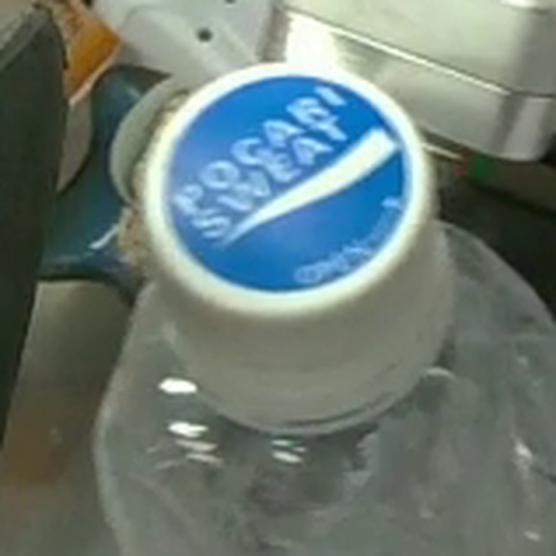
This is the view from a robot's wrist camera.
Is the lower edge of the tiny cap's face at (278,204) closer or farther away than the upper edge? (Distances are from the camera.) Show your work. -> Normal (right, down, forward): x=-0.10, y=-0.40, z=-0.91
Result: closer
